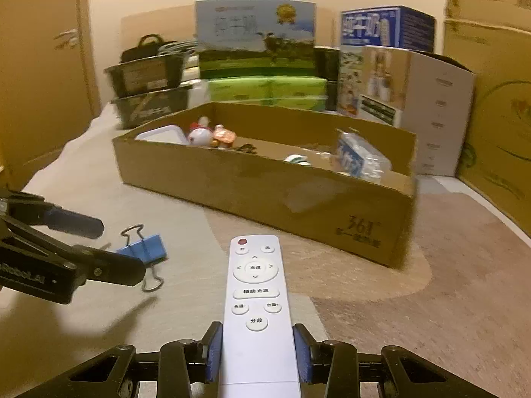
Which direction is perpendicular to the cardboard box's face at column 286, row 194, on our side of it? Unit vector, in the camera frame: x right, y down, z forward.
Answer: [-0.48, 0.45, -0.76]
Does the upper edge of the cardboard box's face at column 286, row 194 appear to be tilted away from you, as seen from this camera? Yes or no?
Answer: no
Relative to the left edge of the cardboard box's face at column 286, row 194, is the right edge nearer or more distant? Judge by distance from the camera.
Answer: nearer
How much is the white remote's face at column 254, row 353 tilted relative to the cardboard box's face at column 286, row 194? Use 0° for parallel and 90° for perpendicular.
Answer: 87 degrees
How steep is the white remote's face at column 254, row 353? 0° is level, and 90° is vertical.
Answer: 5 degrees
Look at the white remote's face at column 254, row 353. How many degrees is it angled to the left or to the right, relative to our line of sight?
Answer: to the left by 4 degrees
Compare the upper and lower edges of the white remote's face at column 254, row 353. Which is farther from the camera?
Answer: the upper edge
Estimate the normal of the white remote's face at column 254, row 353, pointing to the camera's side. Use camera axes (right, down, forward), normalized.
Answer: [-0.04, -0.90, -0.43]
